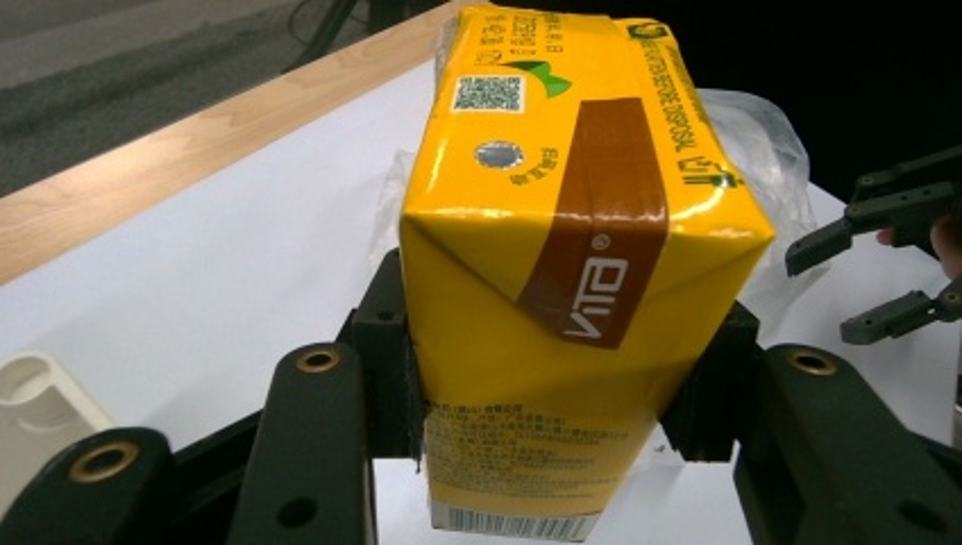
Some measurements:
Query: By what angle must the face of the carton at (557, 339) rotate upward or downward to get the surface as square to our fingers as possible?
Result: turn it up by 22 degrees
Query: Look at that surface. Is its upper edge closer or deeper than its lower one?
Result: closer
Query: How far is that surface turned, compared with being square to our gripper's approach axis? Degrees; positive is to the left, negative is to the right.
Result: 3
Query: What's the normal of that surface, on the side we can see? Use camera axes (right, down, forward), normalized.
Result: (-0.05, 0.64, -0.77)
